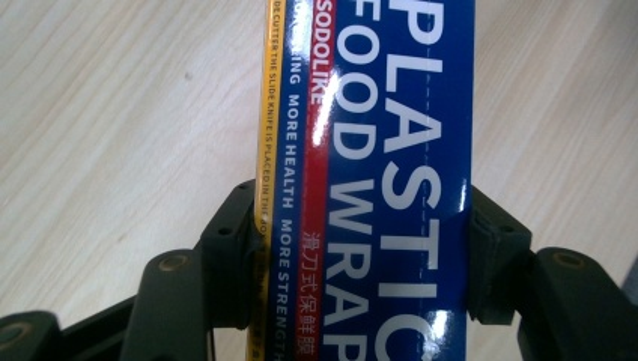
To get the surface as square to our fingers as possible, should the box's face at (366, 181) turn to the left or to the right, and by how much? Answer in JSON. {"turn": "left", "degrees": 4}
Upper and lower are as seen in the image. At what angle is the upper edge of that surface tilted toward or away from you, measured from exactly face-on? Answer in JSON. {"direction": "away", "degrees": 4}
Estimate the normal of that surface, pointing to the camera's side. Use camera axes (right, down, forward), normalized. [0.06, -0.07, -1.00]
